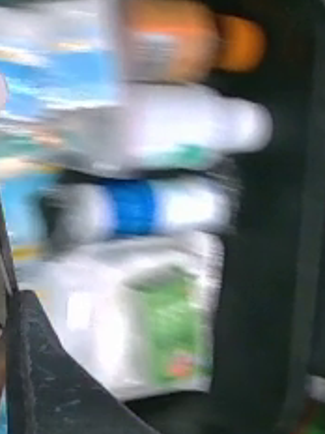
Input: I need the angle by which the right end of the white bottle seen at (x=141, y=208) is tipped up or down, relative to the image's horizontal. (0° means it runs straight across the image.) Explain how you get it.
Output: Ends: right (x=232, y=202); left (x=53, y=214)
Result: Up by 4 degrees
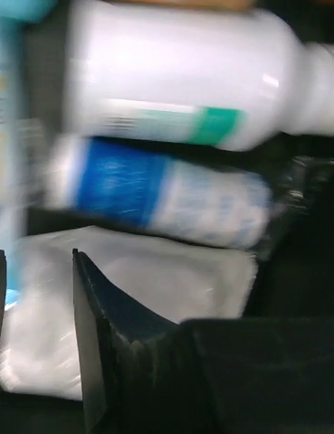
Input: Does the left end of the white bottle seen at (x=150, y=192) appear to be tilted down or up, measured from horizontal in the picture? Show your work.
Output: Ends: left (x=49, y=166); right (x=266, y=223)
Result: Up
